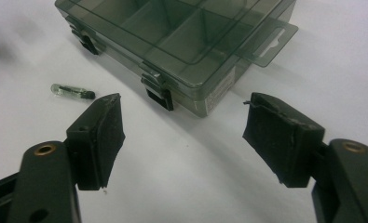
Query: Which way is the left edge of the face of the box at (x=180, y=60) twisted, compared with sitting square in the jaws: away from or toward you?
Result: Away
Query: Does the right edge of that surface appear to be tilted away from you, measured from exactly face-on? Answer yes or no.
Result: No
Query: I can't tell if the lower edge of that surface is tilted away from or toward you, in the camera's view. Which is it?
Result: Toward
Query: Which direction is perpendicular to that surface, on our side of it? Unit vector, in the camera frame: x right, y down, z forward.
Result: [-0.14, -0.53, -0.84]
